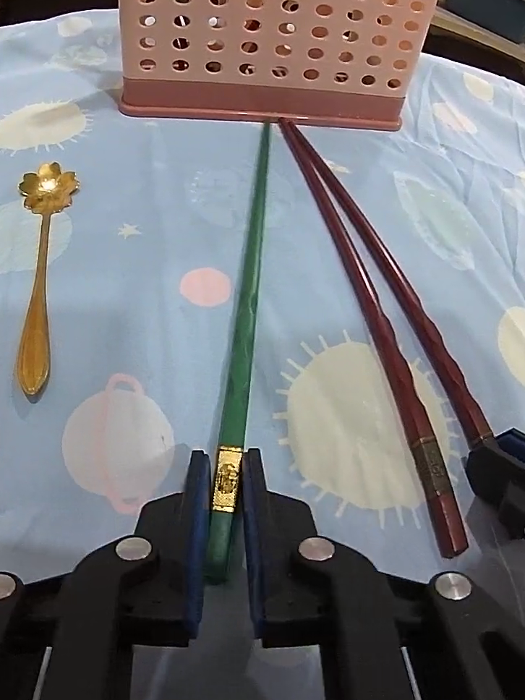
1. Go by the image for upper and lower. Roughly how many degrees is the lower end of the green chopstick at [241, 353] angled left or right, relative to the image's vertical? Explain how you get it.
Ends: lower [212, 582]; upper [267, 123]
Result: 7° left
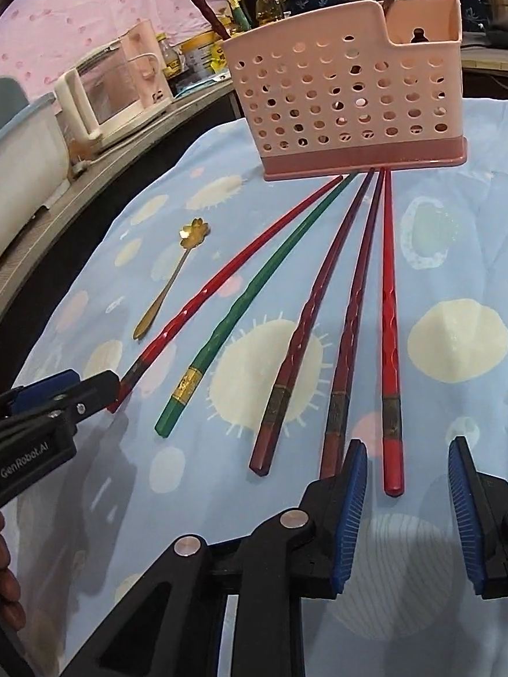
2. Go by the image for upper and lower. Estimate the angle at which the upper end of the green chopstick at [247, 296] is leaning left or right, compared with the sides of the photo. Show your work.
Ends: upper [355, 172]; lower [159, 435]
Result: 37° right
